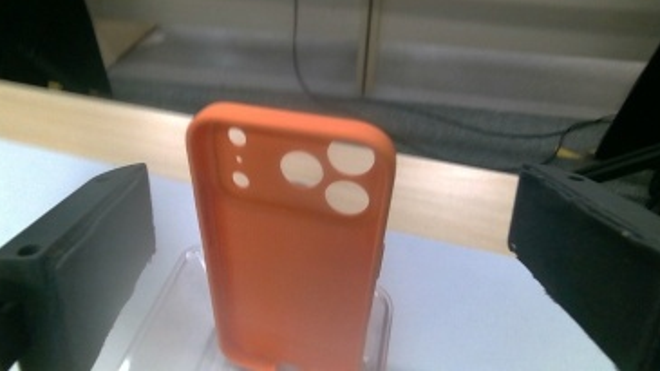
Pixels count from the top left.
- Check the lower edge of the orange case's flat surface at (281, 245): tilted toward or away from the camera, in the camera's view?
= Away from the camera
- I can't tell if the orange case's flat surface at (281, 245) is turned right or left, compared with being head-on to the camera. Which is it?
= Left
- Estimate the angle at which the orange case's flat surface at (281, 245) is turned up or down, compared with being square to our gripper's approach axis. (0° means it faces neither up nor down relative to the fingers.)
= 13° down
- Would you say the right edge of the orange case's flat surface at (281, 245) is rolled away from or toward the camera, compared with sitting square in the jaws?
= Toward the camera
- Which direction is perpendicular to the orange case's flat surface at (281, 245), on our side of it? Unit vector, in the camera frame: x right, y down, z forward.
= x=-0.18, y=0.56, z=-0.81
